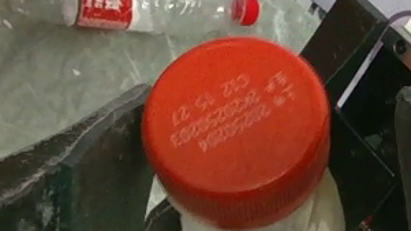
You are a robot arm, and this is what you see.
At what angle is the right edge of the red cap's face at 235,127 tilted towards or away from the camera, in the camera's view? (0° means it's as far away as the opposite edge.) towards by 7 deg
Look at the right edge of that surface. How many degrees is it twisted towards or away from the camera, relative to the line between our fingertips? towards by 1 deg
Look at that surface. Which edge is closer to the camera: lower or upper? lower
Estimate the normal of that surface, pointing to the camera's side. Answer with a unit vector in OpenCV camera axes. [-0.16, -0.39, -0.91]
